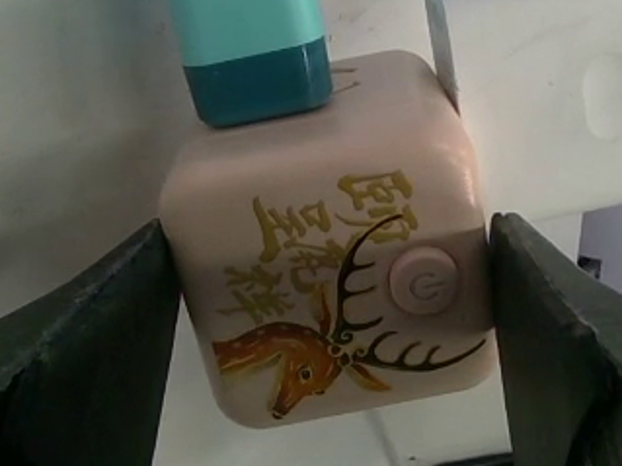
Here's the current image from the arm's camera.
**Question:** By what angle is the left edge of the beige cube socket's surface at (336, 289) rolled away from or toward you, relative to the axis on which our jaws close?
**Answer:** toward me by 3 degrees

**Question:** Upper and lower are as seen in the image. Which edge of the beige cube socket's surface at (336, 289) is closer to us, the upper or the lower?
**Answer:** the upper edge

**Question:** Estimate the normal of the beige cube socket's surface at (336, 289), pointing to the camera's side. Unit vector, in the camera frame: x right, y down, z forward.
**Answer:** [-0.02, 0.46, -0.89]

